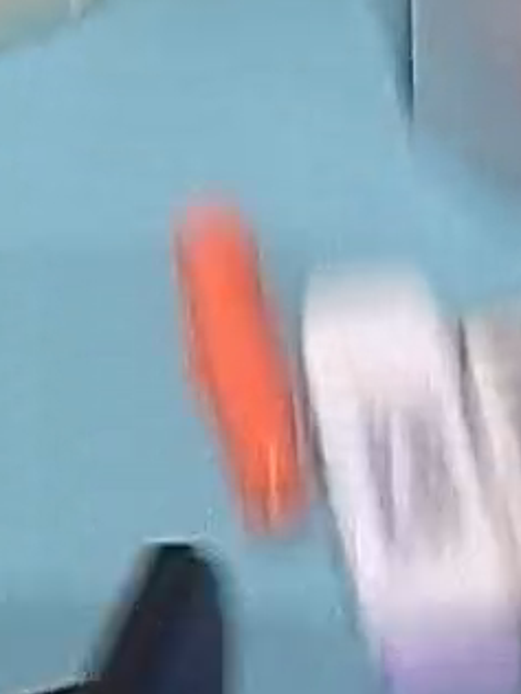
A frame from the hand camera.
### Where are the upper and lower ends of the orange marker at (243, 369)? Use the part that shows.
(203, 204) and (286, 532)

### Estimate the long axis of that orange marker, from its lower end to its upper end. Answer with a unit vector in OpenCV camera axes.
[-0.19, -0.74, 0.65]

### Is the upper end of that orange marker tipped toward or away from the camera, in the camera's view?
away from the camera

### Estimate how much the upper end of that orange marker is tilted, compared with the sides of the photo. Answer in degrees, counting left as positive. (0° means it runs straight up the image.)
14

